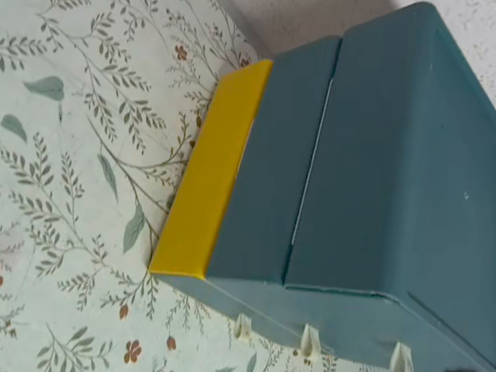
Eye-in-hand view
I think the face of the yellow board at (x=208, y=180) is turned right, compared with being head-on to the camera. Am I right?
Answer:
no
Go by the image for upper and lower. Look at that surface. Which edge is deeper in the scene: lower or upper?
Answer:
upper
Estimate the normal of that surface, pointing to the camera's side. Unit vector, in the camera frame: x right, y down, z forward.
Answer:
(-0.62, -0.47, -0.63)
